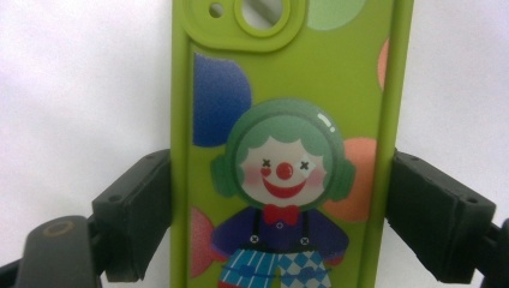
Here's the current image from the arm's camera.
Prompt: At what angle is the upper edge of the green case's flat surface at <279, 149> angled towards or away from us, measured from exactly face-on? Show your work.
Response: Normal (right, down, forward): [0.01, 0.16, -0.99]
Result: 10° towards us

